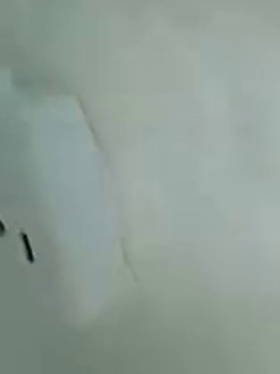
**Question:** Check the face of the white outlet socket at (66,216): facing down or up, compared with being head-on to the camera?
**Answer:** down

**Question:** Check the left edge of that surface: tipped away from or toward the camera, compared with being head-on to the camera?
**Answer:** away

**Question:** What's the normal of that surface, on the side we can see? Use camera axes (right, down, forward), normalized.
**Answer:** (-0.49, 0.29, -0.82)

